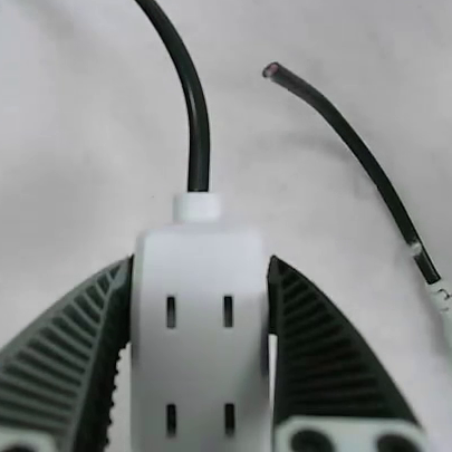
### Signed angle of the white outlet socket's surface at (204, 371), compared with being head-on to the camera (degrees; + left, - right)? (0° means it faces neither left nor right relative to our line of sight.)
4

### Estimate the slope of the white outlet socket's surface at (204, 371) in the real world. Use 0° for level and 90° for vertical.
27°

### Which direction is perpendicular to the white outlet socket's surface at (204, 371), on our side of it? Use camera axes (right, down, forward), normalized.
x=-0.02, y=-0.10, z=-0.99

